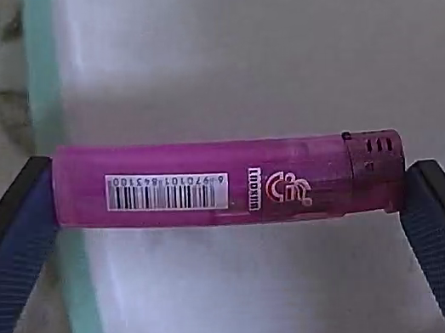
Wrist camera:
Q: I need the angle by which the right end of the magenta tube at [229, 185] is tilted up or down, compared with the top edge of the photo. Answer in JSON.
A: {"direction": "up", "degrees": 3}
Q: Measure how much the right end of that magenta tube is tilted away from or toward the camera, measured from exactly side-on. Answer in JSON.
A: {"direction": "away", "degrees": 4}
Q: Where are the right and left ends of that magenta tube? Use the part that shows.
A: [405, 168] and [52, 189]
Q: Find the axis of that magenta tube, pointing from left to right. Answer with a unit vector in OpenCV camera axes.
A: (1.00, -0.05, 0.05)
